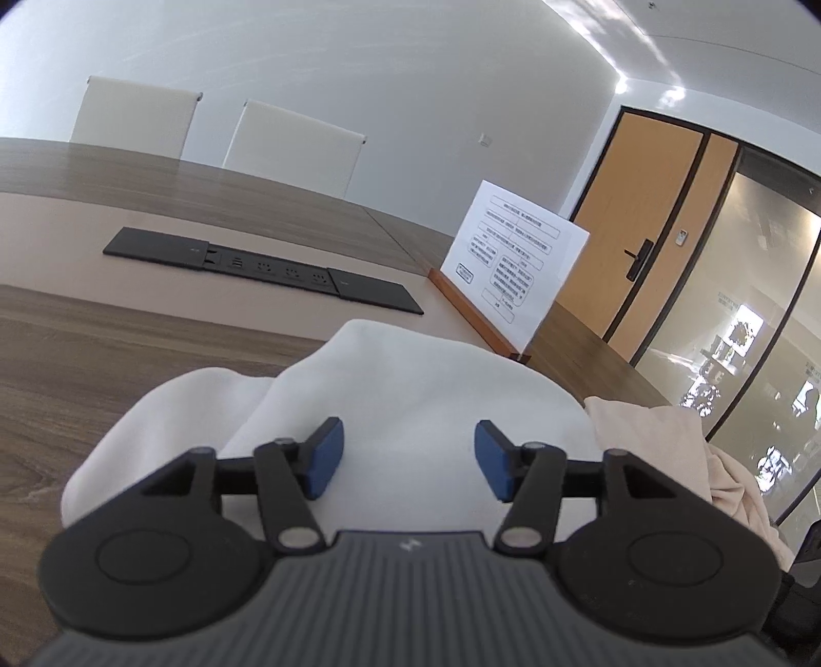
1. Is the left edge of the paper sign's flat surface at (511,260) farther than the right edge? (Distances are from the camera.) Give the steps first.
Normal (right, down, forward): [-0.82, -0.17, -0.54]
Result: yep
